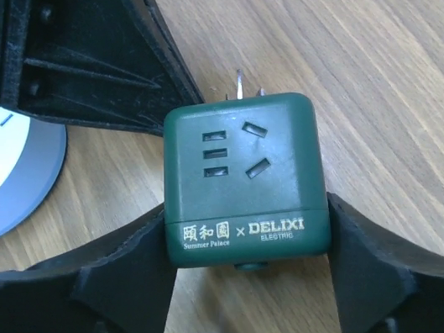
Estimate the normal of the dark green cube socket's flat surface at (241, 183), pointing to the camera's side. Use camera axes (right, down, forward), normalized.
(-0.19, -0.25, -0.95)

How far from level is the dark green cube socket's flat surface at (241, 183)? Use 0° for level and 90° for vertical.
4°.

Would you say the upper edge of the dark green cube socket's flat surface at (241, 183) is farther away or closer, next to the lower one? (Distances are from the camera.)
Farther away.

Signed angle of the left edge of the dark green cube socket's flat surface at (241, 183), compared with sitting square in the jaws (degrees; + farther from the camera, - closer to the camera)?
3

